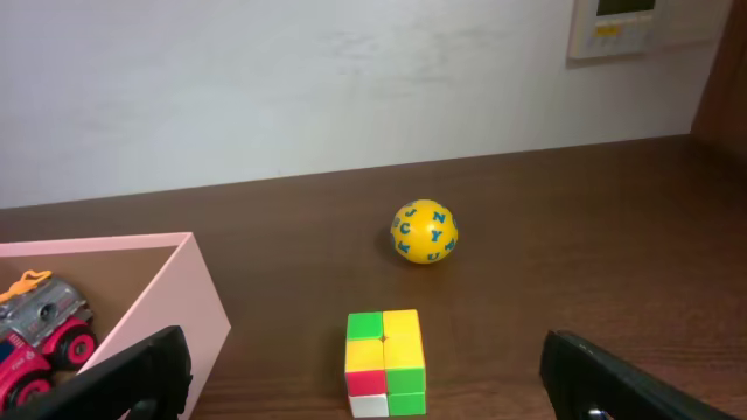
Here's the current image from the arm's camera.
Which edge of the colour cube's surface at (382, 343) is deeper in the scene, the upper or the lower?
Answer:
The upper edge.
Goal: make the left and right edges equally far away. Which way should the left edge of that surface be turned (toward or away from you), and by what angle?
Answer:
Turn it toward me by 6 degrees.
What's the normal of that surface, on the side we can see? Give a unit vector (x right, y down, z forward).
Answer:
[-0.09, -0.86, -0.49]
